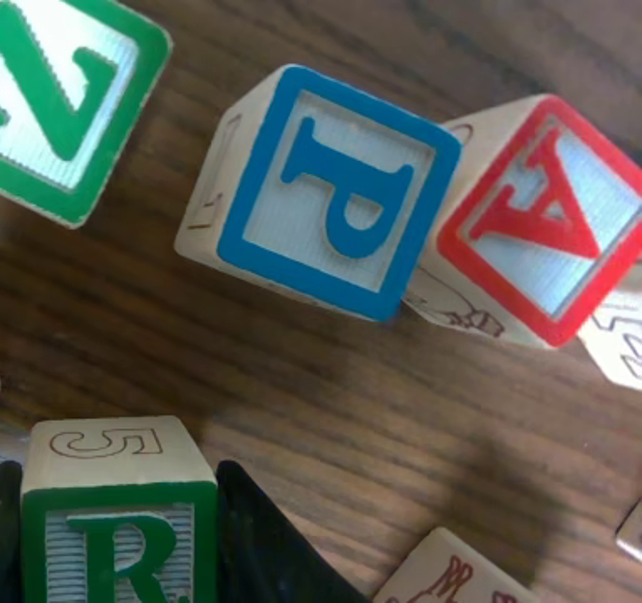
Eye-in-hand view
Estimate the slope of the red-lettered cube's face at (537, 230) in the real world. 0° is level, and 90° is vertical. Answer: 0°
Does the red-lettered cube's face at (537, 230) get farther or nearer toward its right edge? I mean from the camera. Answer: farther
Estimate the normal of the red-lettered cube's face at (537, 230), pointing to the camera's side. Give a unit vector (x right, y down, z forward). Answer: (0.43, 0.11, -0.90)
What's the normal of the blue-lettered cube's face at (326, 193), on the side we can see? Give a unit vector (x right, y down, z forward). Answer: (0.43, 0.10, -0.90)
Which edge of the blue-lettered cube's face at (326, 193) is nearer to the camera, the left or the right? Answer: left
